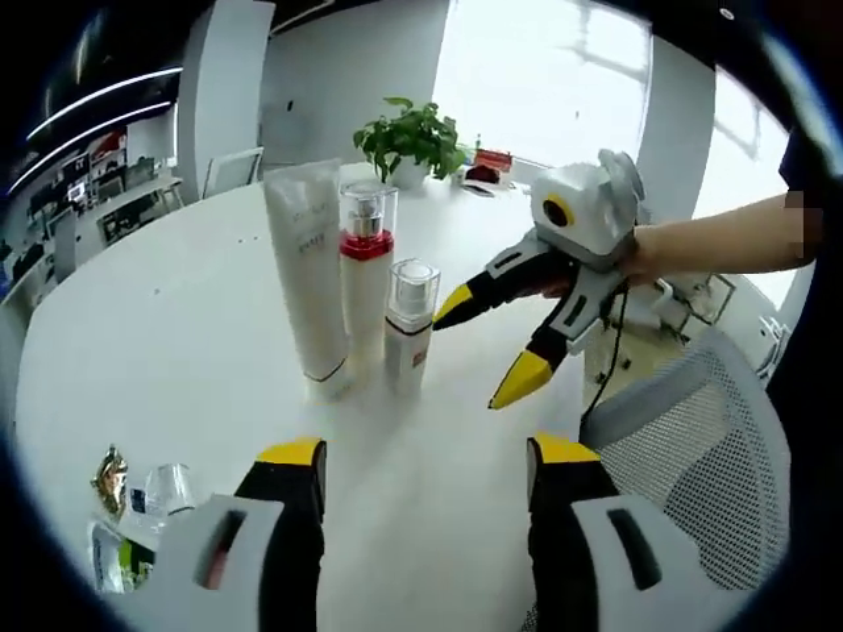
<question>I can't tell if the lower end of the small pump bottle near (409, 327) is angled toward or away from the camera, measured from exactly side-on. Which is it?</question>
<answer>away</answer>
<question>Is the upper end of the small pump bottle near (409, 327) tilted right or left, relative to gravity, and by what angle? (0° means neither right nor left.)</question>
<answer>0 degrees</answer>
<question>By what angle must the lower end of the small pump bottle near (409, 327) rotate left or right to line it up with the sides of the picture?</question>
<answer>turn it 7 degrees right</answer>
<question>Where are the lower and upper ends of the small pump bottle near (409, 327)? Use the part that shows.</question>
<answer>(400, 394) and (418, 260)</answer>
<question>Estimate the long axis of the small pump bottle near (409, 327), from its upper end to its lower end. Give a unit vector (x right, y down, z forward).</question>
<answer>[-0.13, 0.84, 0.52]</answer>
